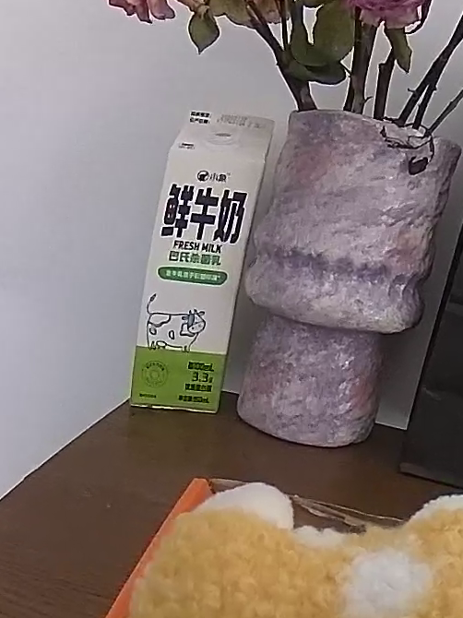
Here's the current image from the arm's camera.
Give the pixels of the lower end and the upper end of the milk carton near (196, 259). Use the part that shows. (175, 409) and (227, 113)
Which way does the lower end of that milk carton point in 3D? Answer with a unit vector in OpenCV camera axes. x=-0.14, y=0.98, z=0.17
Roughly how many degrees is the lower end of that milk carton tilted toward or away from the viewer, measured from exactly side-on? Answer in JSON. {"direction": "away", "degrees": 6}
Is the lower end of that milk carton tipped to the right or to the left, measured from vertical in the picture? Left
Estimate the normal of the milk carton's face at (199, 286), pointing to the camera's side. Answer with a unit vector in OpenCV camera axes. x=-0.05, y=0.17, z=-0.98
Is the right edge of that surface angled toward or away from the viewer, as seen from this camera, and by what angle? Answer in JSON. {"direction": "toward", "degrees": 5}
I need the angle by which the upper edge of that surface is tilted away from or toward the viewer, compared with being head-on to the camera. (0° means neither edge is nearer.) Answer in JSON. {"direction": "toward", "degrees": 8}
